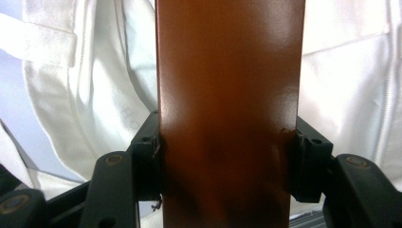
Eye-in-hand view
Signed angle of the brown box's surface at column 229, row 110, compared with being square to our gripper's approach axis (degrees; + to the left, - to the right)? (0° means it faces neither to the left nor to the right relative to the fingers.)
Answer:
1
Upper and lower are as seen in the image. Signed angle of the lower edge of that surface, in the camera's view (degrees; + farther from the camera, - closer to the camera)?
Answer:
6
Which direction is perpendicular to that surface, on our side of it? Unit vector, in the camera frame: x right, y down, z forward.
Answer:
[-0.01, 0.13, -0.99]
